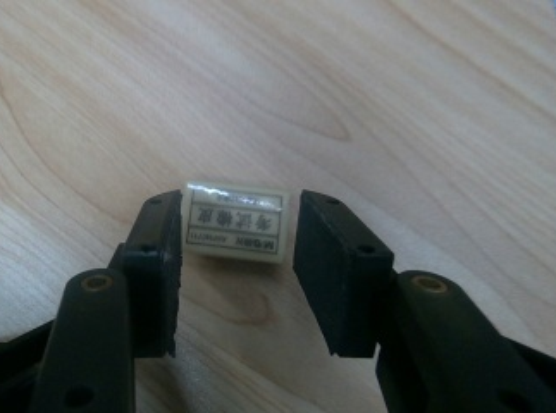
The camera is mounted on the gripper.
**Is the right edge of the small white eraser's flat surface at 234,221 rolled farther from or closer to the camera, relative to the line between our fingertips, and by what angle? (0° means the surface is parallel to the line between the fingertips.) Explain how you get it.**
Normal (right, down, forward): x=0.13, y=-0.11, z=-0.99
Line between the fingertips: x=0.98, y=0.01, z=0.20
Result: 4 degrees closer

